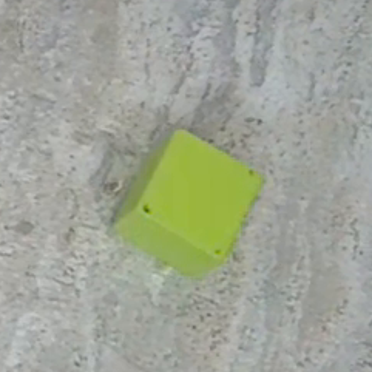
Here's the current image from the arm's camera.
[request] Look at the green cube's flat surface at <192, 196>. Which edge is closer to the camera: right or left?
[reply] the left edge
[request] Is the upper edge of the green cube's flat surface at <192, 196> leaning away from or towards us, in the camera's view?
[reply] away from us
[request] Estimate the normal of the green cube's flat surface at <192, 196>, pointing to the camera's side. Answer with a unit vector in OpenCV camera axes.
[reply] [0.28, -0.21, -0.94]
